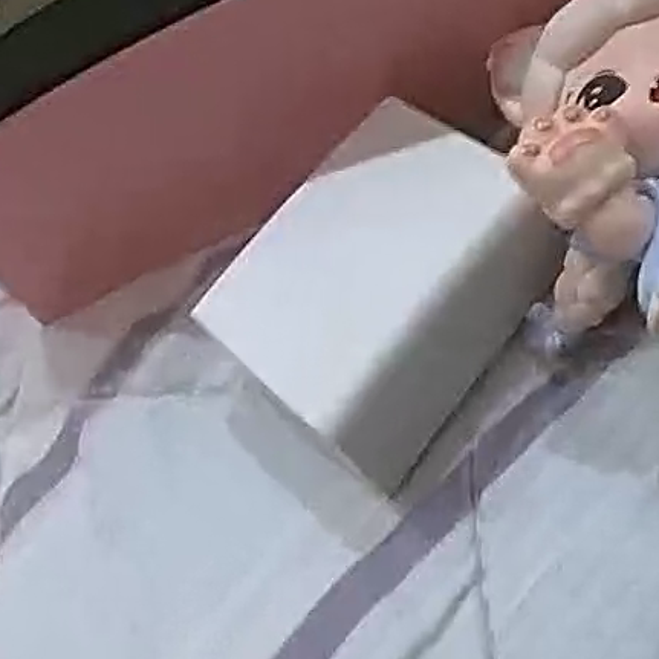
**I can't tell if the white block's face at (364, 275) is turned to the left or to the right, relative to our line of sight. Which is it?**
Left

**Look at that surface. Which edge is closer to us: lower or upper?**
Lower

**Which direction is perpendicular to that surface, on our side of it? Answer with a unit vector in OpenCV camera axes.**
(-0.43, -0.50, -0.75)

